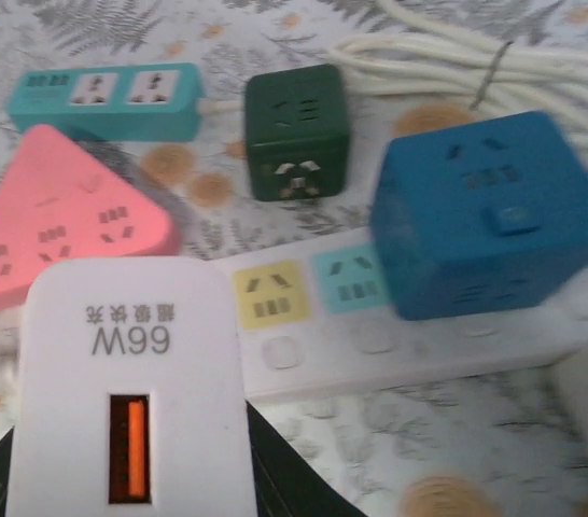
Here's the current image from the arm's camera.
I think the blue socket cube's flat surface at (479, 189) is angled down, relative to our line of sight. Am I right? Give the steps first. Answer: Normal (right, down, forward): [-0.02, -0.47, -0.88]
Result: no
